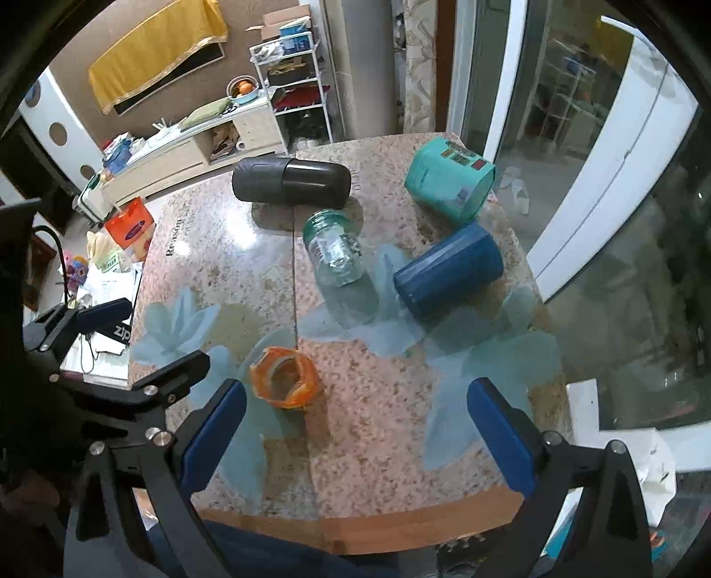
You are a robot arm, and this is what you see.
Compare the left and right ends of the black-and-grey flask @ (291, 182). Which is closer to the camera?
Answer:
Right
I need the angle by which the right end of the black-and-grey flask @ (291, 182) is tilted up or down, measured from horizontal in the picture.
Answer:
7 degrees down
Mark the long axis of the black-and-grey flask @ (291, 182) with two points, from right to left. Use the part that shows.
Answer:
(350, 191) and (231, 177)
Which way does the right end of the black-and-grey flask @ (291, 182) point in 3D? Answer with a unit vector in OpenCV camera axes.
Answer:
x=0.97, y=0.23, z=-0.08
